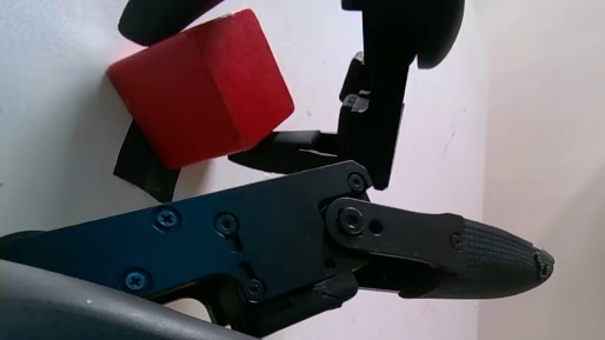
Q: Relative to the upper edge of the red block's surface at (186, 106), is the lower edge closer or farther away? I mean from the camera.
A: Farther away
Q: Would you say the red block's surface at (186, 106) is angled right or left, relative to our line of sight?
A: Left
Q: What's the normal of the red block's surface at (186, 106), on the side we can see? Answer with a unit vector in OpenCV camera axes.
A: [-0.41, 0.45, -0.79]
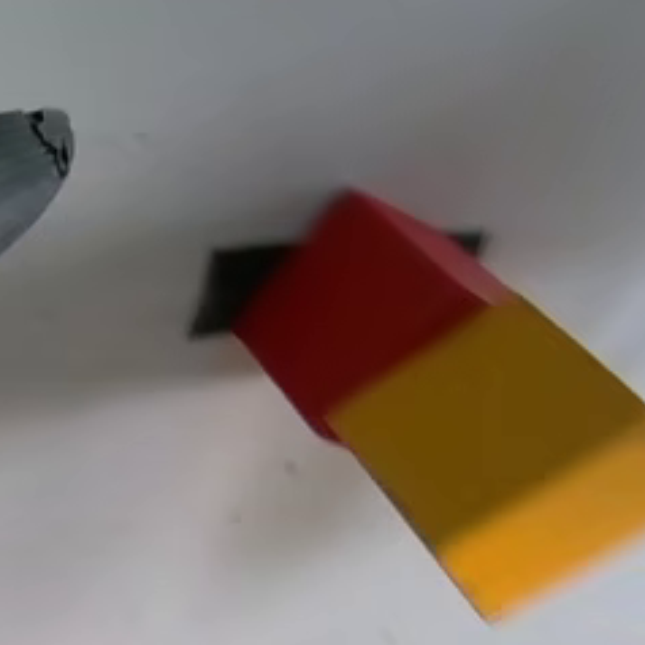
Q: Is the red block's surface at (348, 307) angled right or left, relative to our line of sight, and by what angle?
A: Left by 42°
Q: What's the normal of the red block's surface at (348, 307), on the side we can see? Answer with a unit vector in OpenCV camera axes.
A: [-0.63, -0.37, -0.69]
